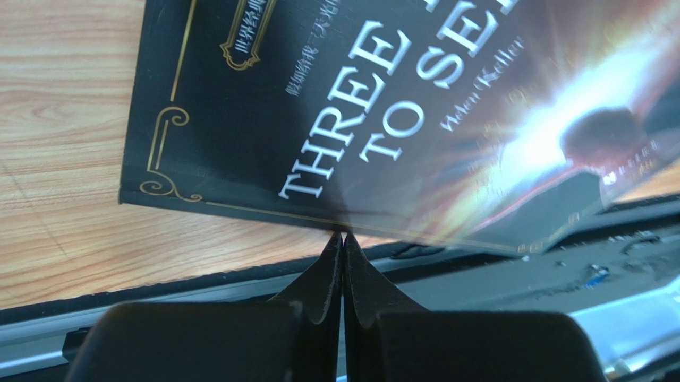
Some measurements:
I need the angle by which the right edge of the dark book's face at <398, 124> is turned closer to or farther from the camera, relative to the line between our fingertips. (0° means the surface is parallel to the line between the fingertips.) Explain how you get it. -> Normal (right, down, forward): (0.23, 0.67, -0.71)
Line between the fingertips: (1.00, 0.01, -0.02)
Result: Farther from the camera by 14 deg
